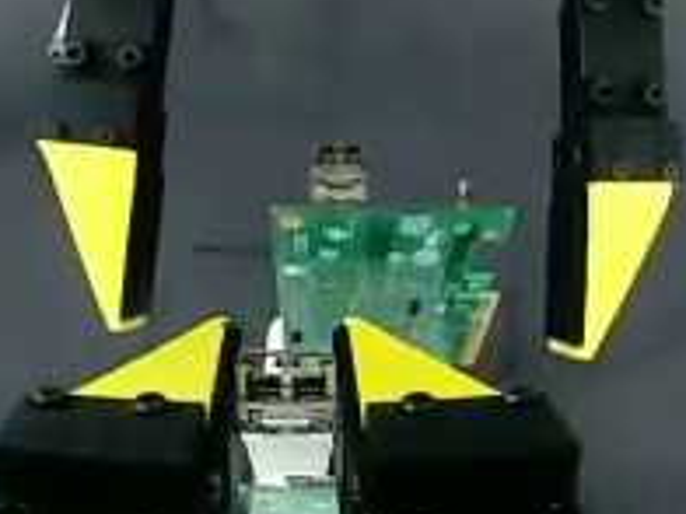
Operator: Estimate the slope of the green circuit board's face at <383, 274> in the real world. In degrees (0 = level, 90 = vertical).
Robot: 87 degrees
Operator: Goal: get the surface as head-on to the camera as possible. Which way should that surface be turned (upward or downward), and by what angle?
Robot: turn it 56 degrees up
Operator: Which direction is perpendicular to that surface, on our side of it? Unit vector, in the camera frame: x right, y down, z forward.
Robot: x=-0.02, y=0.81, z=-0.58
